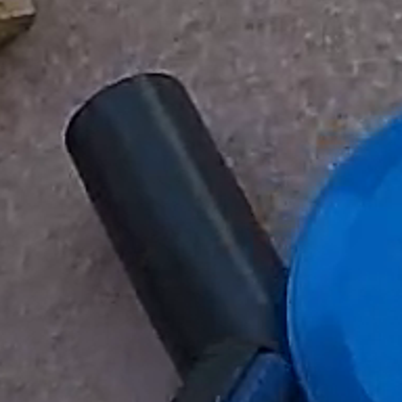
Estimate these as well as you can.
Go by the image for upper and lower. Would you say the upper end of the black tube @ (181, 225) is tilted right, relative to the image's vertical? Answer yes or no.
no
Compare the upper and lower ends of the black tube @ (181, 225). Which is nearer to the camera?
the lower end
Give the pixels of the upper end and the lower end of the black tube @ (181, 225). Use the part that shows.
(111, 85) and (256, 362)
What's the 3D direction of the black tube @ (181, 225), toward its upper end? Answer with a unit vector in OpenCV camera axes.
x=-0.42, y=-0.79, z=0.45
